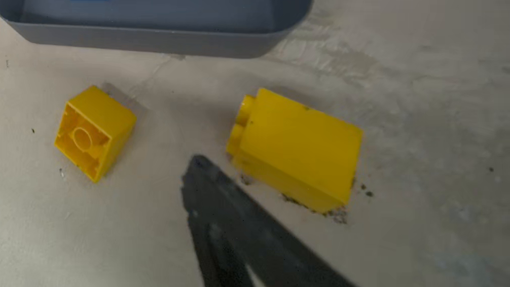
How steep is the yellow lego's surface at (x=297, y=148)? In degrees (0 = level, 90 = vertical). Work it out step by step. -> Normal (right, down, forward): [0.18, -0.25, -0.95]
Up: [0.19, -0.26, -0.95]
Result: 1 degree
